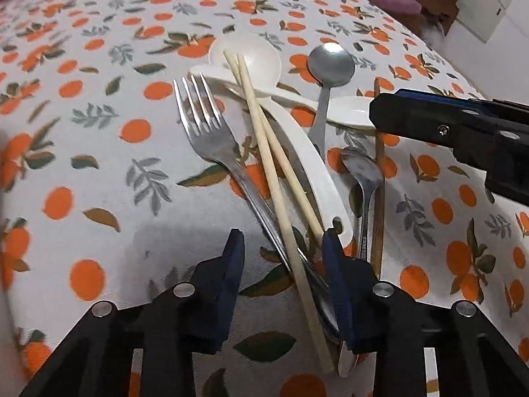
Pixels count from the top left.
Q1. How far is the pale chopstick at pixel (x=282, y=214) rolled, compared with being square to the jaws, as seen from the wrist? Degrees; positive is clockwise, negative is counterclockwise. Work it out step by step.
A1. Ends: upper (x=239, y=54); lower (x=328, y=372)
Axis, lower to upper (right, down, forward): x=-0.24, y=-0.92, z=0.31
Fingers: x=0.05, y=-0.37, z=0.93
Result: -19

